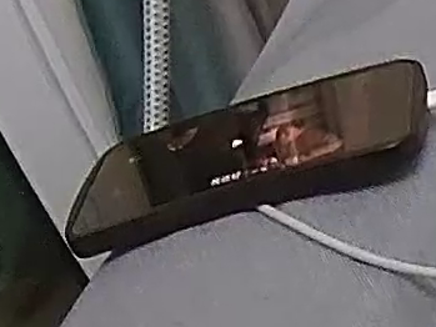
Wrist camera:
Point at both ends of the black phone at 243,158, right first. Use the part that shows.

432,109 and 61,217

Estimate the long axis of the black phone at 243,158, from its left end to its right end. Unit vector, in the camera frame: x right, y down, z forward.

(0.91, -0.23, -0.34)

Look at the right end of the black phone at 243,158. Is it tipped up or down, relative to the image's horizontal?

up

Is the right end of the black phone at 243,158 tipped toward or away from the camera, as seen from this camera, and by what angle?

19° toward

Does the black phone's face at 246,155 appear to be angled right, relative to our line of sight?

no

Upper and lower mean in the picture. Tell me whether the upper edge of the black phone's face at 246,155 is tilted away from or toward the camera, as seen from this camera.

away

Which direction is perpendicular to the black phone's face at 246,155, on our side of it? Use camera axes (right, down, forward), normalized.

(-0.38, -0.80, -0.46)

